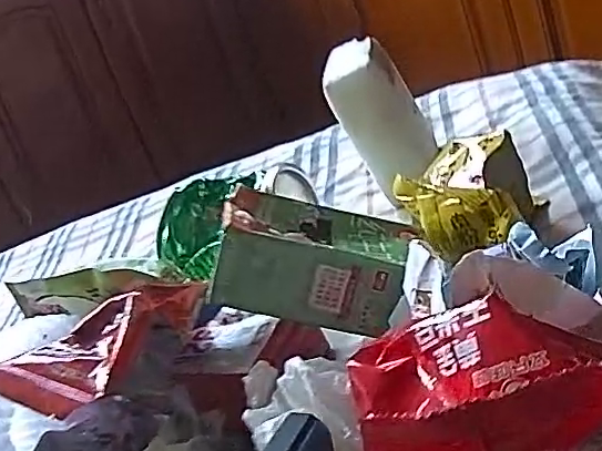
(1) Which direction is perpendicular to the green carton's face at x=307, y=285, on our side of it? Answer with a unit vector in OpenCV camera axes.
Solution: [0.02, 0.37, -0.93]
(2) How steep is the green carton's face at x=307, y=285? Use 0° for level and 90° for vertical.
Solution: 84 degrees
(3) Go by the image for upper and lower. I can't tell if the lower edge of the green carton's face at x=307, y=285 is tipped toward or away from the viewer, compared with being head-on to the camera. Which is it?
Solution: away from the viewer
